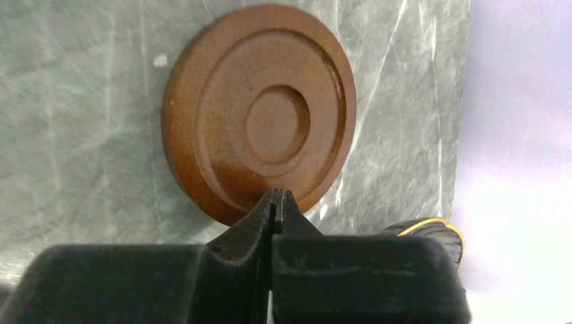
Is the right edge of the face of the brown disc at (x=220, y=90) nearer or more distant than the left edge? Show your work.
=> Normal (right, down, forward): [0.60, 0.25, -0.76]
Result: more distant
